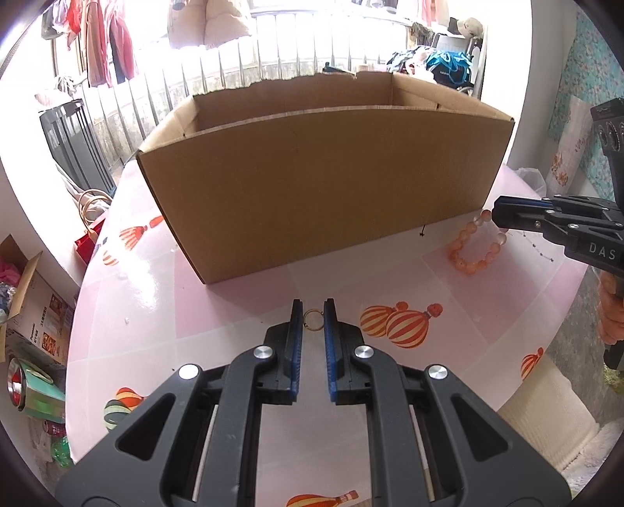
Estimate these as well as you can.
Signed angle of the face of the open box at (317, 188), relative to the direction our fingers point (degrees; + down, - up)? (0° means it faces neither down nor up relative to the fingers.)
34
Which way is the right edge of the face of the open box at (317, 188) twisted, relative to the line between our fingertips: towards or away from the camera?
Away
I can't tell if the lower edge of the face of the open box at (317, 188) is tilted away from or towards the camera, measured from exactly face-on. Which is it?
Away
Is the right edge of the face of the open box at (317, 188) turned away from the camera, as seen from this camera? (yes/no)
Yes
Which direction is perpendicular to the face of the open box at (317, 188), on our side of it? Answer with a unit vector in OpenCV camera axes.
x=0.30, y=0.74, z=-0.61
